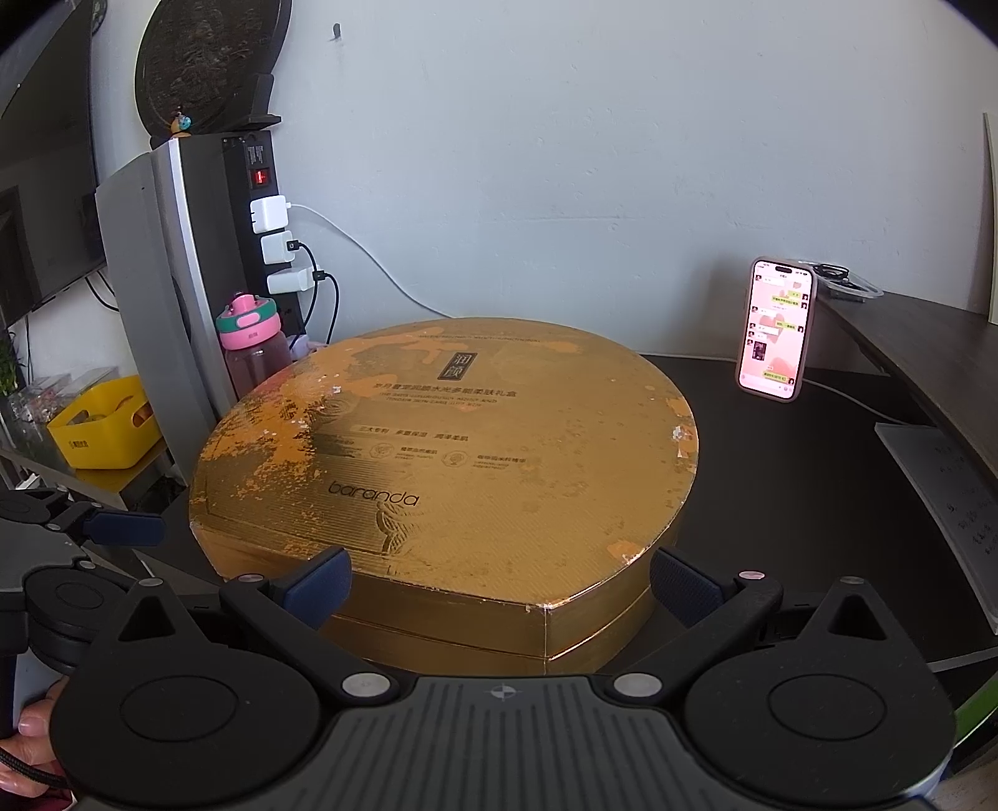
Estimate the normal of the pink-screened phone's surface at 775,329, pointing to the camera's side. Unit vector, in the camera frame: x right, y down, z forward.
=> (-0.65, 0.22, -0.73)
